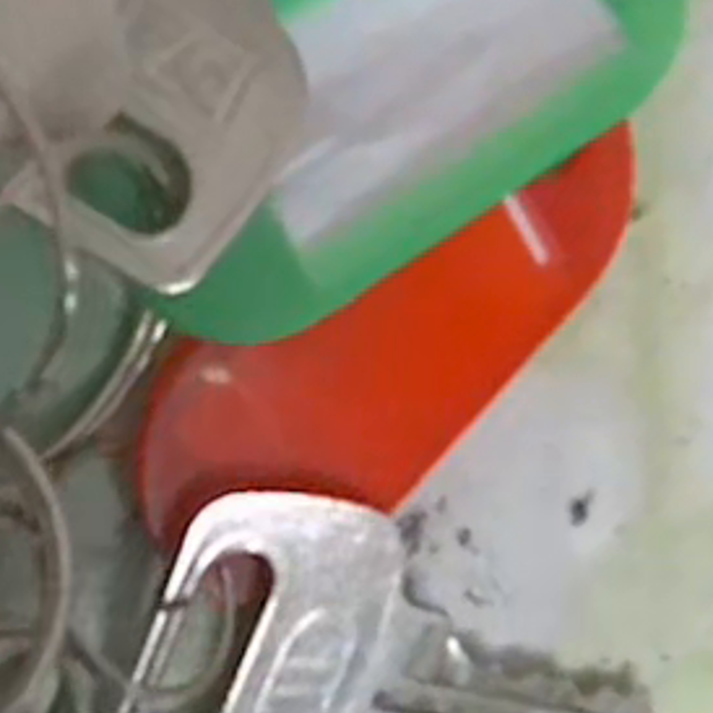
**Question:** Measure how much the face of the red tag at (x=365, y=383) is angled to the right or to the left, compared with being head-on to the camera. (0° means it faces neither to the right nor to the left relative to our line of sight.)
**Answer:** 30° to the right

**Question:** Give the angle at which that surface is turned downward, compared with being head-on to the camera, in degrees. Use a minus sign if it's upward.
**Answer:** 20

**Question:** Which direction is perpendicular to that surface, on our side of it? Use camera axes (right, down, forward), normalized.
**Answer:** (0.48, 0.28, -0.83)

